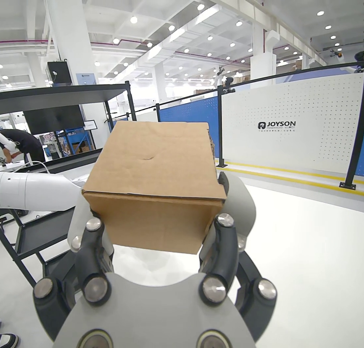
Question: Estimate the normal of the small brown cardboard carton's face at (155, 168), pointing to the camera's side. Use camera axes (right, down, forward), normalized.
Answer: (0.08, -0.65, -0.75)

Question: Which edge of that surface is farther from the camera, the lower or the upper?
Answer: the upper edge

